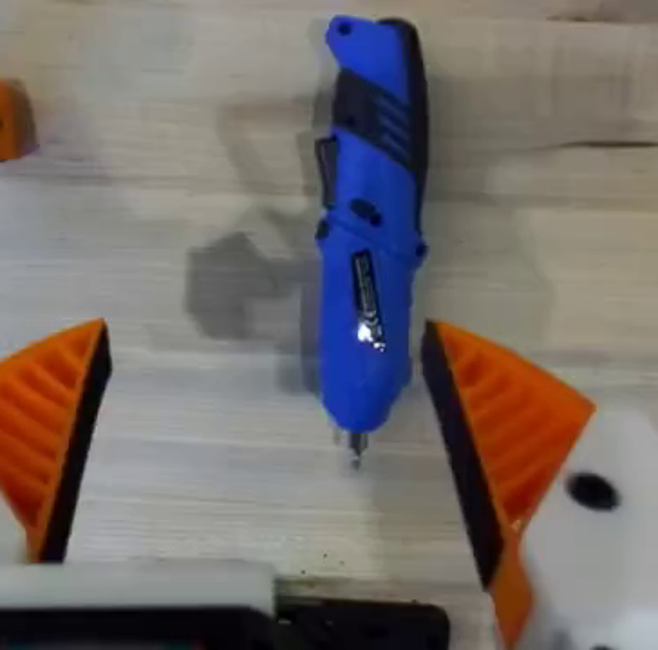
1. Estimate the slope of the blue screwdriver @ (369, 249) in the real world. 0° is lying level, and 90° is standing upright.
3°.
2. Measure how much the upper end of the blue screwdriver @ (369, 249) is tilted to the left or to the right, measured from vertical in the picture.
To the right by 3°.
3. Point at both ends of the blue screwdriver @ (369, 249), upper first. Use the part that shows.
(380, 15) and (359, 467)
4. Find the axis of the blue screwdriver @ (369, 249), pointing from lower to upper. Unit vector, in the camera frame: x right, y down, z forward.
(0.04, -0.98, -0.19)
